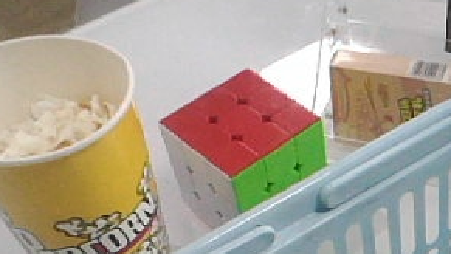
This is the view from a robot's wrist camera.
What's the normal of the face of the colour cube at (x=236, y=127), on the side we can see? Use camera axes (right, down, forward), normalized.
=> (-0.17, -0.75, -0.64)
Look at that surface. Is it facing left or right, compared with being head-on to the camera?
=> Left.
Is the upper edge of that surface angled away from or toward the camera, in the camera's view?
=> Away.
